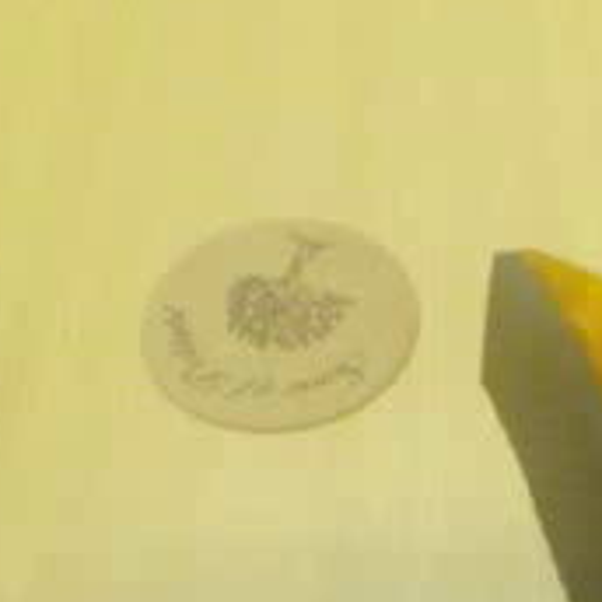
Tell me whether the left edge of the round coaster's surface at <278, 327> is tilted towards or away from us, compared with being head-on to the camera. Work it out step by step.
Normal (right, down, forward): x=-0.15, y=-0.46, z=-0.87
Result: away from us
